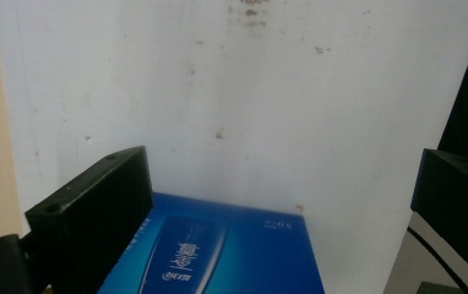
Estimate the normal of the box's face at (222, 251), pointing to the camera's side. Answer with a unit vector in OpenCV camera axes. (0.15, -0.94, -0.30)
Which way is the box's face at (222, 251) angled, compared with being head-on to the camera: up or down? up
